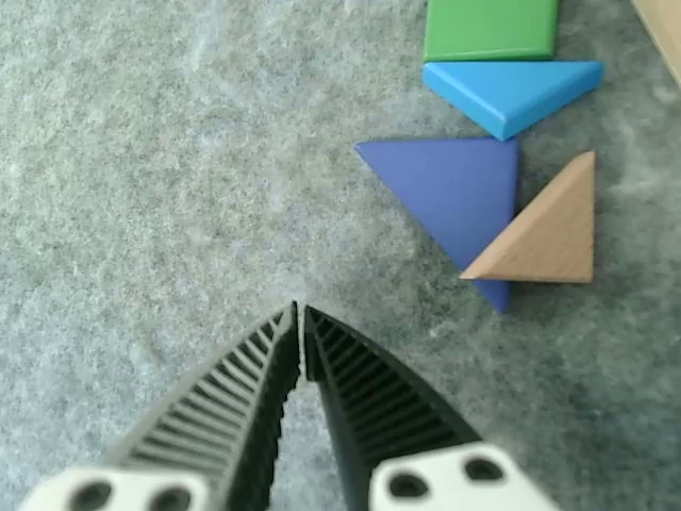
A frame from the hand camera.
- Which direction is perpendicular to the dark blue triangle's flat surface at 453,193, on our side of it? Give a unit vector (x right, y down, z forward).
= x=-0.29, y=-0.07, z=-0.96
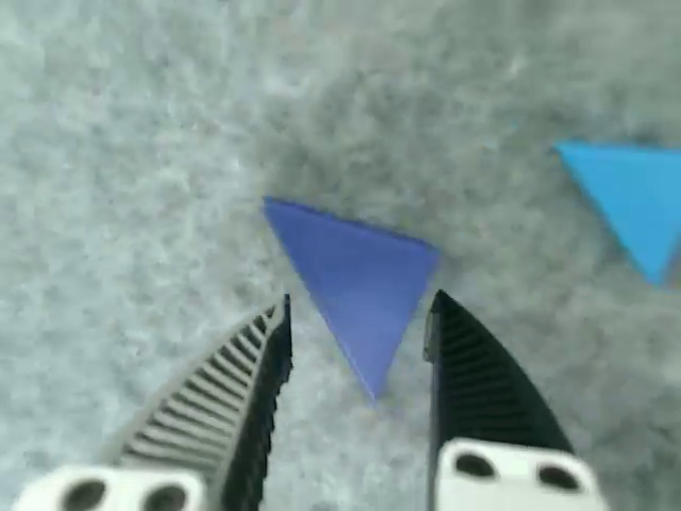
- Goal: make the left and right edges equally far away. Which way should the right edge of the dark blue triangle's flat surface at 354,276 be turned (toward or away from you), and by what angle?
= Turn it 3° toward me.
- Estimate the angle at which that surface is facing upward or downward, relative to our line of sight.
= 15° down.
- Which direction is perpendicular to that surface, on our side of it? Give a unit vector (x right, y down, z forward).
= x=0.03, y=0.22, z=-0.97
